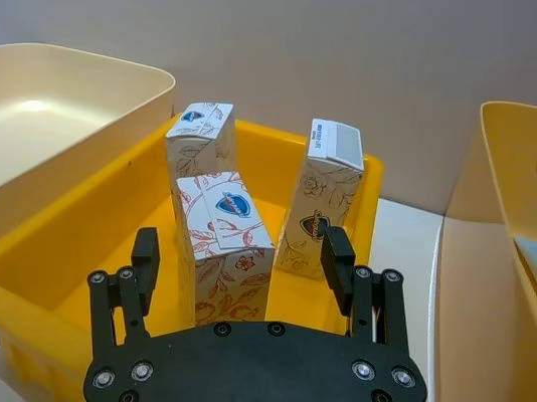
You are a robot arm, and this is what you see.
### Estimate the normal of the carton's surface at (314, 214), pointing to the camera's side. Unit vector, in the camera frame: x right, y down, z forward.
[-0.23, 0.54, -0.81]

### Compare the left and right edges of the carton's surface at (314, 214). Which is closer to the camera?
Right

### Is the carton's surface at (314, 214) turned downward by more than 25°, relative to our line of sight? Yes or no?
Yes

